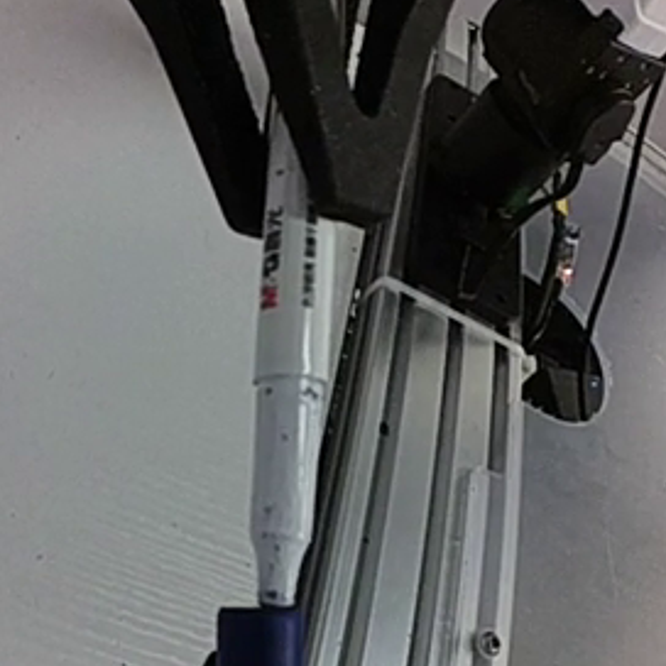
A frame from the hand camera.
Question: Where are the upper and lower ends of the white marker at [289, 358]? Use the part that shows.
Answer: [296, 111] and [281, 605]

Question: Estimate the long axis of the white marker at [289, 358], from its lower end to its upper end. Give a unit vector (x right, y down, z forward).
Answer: x=0.02, y=-0.96, z=0.26

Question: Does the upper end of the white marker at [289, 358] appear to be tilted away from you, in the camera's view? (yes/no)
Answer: Yes.

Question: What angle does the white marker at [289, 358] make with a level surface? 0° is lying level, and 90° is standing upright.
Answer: 19°.

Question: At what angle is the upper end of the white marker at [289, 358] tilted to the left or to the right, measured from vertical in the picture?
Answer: 2° to the right.

